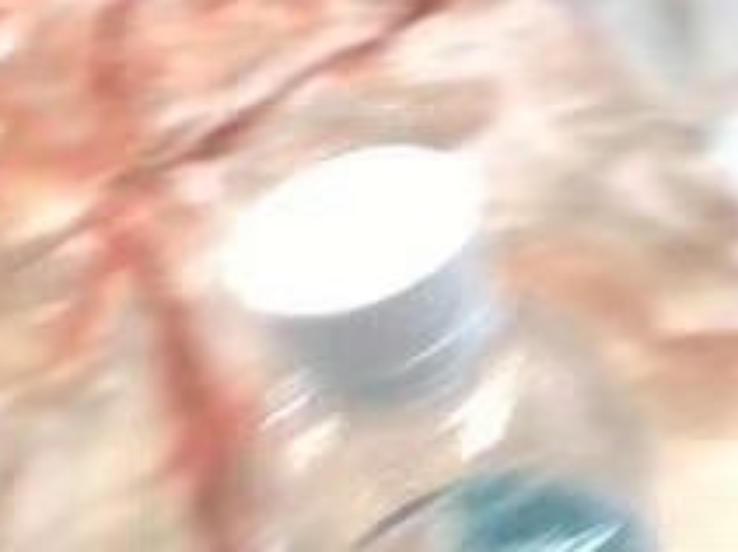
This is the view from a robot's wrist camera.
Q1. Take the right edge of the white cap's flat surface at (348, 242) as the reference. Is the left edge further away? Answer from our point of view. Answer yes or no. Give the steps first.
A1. Normal (right, down, forward): (-0.34, -0.64, -0.68)
Result: yes

